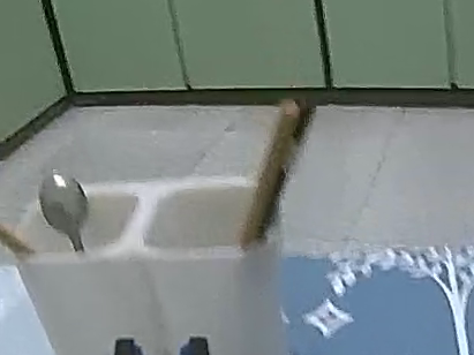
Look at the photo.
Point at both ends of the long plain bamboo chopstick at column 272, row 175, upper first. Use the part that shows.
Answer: column 295, row 101 and column 248, row 249
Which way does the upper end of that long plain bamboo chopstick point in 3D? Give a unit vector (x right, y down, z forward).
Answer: [0.17, -0.64, -0.75]
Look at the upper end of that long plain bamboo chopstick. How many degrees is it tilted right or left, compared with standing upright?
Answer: right by 18°
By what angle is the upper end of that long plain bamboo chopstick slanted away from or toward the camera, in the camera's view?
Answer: toward by 49°
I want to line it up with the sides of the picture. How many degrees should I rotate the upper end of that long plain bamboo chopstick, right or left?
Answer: turn it left by 18°
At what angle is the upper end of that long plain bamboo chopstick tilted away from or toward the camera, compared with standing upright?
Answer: toward by 23°
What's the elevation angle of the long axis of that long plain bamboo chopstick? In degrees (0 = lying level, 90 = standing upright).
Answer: 61°
